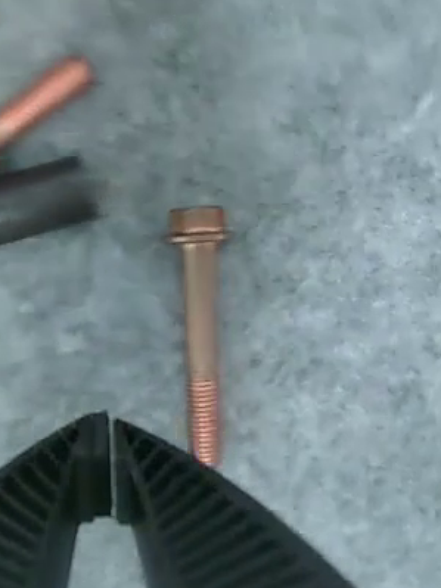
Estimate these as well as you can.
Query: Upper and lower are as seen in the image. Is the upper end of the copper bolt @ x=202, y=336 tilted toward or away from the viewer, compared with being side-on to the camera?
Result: Toward
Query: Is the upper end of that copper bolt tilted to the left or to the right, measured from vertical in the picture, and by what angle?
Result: 1 degree left
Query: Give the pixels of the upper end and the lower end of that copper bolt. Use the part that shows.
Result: x=200, y=206 and x=204, y=466
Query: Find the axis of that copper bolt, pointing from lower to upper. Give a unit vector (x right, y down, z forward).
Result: (-0.01, -0.99, -0.12)
